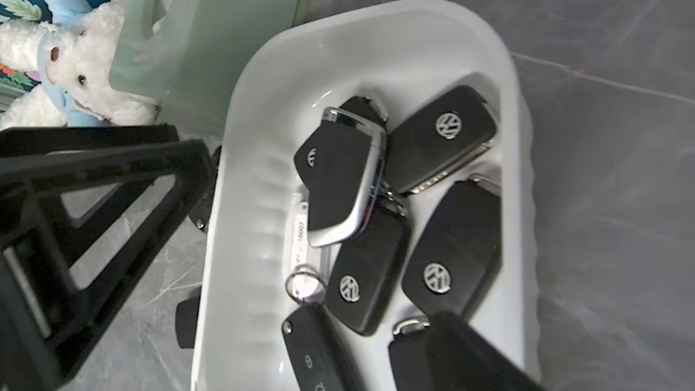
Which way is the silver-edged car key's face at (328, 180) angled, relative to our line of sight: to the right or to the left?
Left
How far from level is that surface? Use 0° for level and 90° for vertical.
4 deg
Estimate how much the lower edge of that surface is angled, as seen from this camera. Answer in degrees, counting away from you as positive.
-15
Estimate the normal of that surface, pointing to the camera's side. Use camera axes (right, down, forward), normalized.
[-0.52, -0.19, -0.83]
